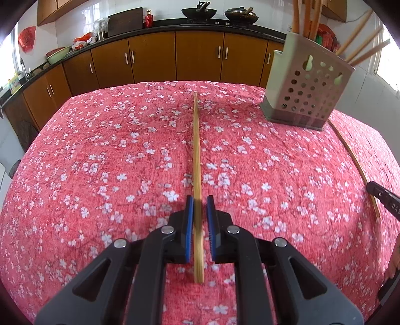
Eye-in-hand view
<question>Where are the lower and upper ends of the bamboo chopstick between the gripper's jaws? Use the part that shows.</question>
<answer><199, 283> and <195, 92></answer>
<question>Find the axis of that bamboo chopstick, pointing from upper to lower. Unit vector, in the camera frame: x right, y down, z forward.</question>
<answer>(0.03, 0.78, -0.62)</answer>
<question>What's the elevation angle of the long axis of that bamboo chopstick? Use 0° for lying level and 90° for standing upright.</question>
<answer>0 deg</answer>
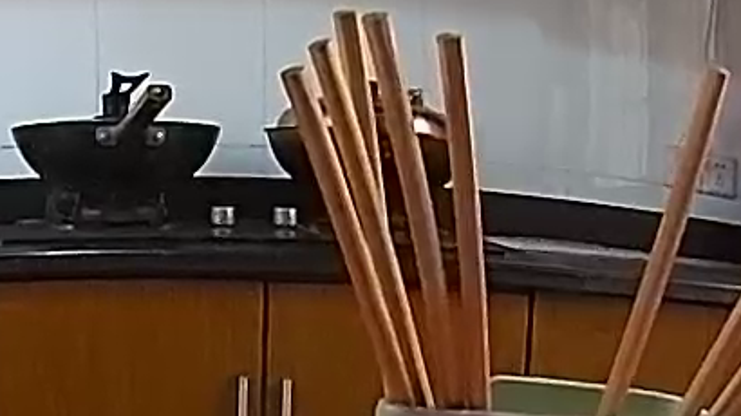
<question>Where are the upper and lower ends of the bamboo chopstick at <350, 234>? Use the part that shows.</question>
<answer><291, 67> and <403, 405></answer>
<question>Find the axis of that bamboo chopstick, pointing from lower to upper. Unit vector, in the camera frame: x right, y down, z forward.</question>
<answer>(-0.25, -0.87, -0.43)</answer>
